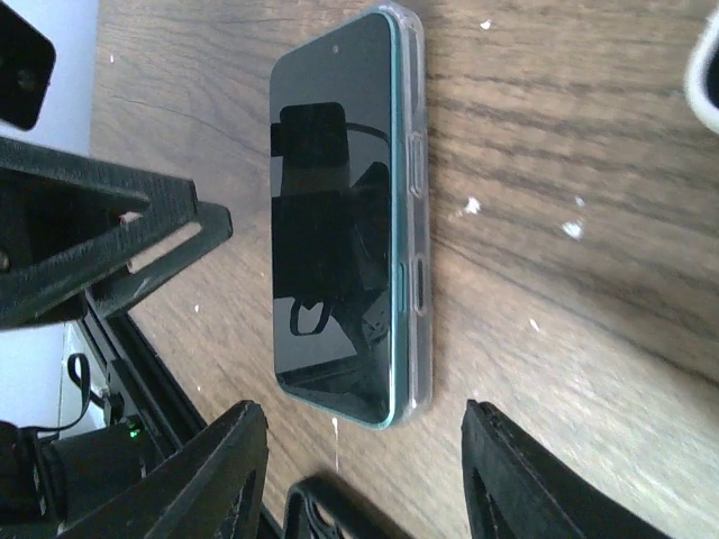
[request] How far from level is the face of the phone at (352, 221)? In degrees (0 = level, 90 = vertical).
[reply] 1 degree
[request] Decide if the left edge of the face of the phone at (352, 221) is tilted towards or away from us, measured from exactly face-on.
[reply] Away from us
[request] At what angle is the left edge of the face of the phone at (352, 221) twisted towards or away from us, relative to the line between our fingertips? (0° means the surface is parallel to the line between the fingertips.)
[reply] 45 degrees away from us
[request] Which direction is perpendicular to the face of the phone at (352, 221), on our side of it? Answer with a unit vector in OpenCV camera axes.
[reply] (-0.71, 0.04, -0.70)
